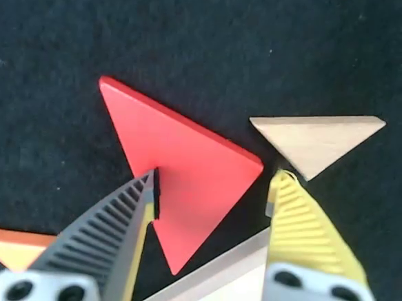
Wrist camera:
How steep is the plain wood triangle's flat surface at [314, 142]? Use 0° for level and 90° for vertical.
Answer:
3 degrees.
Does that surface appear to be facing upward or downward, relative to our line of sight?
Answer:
Down.
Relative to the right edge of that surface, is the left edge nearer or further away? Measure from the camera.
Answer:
Nearer.
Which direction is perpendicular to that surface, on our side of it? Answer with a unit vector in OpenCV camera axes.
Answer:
[0.08, 0.50, -0.86]
